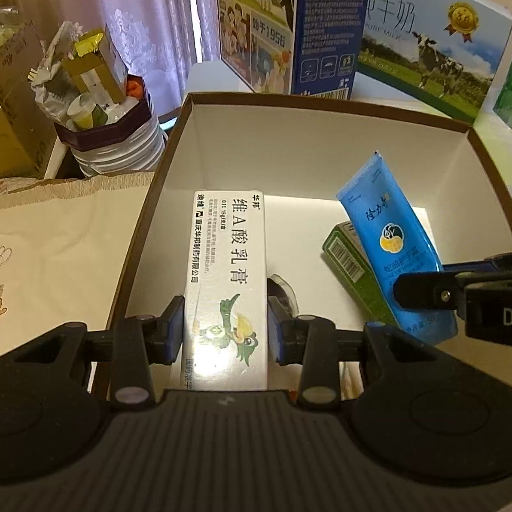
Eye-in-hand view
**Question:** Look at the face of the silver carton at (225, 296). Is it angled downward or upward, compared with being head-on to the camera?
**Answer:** Up

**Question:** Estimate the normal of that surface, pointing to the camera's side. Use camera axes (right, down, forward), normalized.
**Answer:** x=0.08, y=-0.39, z=-0.92

